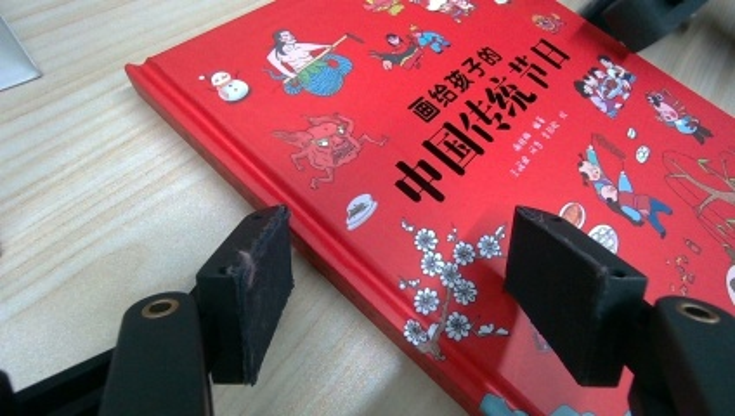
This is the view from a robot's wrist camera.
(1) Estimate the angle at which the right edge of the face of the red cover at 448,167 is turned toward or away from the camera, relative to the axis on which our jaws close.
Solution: Away from the camera by 10°.
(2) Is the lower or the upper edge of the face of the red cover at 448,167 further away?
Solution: The upper edge.
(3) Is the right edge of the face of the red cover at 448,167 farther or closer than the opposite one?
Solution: Farther.
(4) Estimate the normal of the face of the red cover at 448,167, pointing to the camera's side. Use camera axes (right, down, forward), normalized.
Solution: (0.17, -0.44, -0.88)
